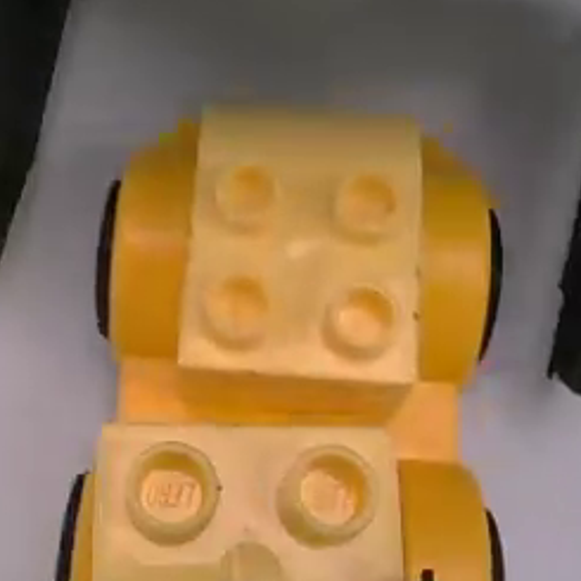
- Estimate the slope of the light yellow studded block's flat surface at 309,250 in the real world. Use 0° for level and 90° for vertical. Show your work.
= Normal (right, down, forward): [0.04, -0.31, -0.95]
Up: [0.07, -0.34, -0.94]
Result: 2°
